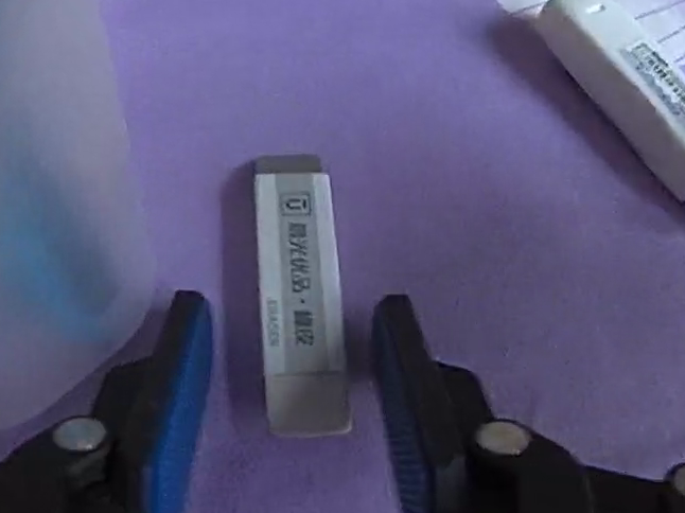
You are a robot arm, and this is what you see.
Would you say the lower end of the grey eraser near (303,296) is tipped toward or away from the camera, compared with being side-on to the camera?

toward

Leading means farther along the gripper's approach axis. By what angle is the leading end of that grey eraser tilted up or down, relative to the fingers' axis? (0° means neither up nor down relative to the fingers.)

up by 40 degrees

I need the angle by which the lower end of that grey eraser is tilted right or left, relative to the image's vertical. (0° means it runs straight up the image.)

right by 2 degrees

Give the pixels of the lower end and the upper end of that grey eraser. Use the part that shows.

(309,438) and (297,154)

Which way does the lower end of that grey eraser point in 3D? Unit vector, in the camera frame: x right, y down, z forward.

(0.07, 0.91, -0.42)

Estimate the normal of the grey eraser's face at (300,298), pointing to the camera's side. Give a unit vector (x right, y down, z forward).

(0.13, -0.42, -0.90)

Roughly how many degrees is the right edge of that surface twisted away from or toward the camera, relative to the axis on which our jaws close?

away by 3 degrees

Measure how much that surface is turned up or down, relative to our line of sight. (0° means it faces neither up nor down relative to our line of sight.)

up by 21 degrees

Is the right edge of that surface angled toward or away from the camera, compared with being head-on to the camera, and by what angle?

away by 4 degrees

